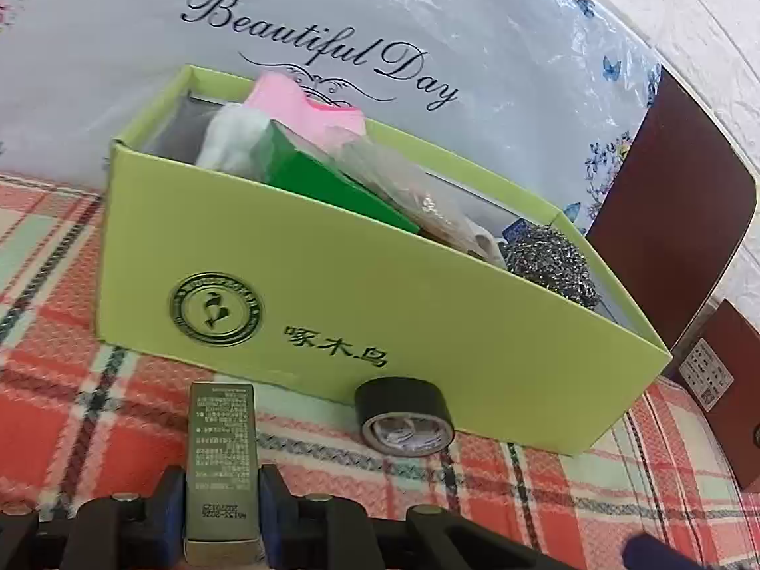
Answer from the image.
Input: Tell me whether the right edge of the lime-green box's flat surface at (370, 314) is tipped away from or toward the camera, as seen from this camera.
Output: Away from the camera
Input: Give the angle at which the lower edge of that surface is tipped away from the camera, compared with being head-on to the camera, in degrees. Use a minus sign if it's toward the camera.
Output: 39
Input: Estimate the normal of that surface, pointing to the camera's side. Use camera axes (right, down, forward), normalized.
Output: [0.14, 0.58, -0.80]
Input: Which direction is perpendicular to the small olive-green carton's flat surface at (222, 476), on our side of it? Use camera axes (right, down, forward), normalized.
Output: [0.19, -0.82, -0.53]
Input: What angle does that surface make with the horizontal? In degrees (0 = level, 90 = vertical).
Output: 15°
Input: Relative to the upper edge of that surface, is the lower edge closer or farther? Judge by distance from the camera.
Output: Closer
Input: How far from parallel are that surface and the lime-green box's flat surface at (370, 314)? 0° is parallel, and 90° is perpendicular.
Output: 88°
